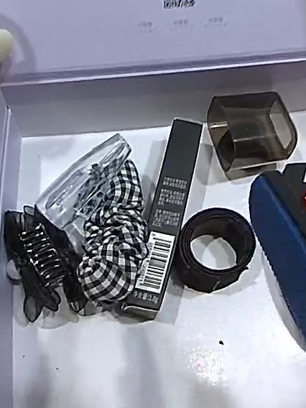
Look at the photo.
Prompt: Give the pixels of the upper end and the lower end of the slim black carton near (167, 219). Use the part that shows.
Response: (187, 120) and (142, 317)

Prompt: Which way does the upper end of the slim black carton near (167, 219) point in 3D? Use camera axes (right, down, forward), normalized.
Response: (0.21, -0.88, 0.42)

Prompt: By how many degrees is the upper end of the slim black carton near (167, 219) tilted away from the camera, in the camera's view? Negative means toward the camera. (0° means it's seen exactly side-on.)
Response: 24

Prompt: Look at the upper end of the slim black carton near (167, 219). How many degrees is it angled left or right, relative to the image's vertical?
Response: 13 deg right

